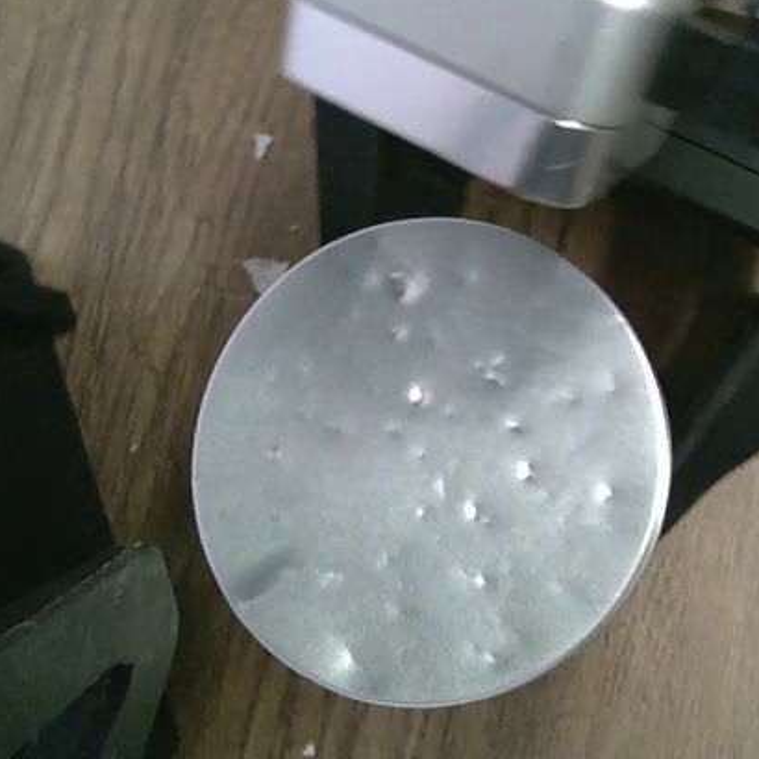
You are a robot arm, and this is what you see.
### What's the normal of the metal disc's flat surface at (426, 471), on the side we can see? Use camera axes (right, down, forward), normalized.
[-0.25, -0.23, -0.94]

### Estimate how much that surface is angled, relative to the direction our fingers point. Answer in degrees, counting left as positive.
6

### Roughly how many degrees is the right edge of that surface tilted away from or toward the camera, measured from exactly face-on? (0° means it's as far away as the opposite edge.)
11° toward.

